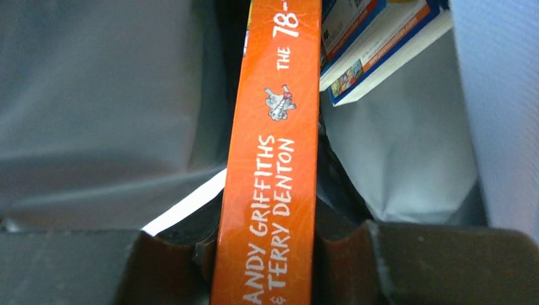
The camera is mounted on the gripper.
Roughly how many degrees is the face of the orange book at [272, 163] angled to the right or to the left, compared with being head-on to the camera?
right by 3°

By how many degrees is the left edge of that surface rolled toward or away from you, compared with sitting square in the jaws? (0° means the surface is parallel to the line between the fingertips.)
toward by 3°

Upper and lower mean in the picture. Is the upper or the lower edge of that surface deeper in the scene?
upper

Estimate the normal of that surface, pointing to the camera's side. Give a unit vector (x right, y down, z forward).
(0.05, -0.26, -0.96)

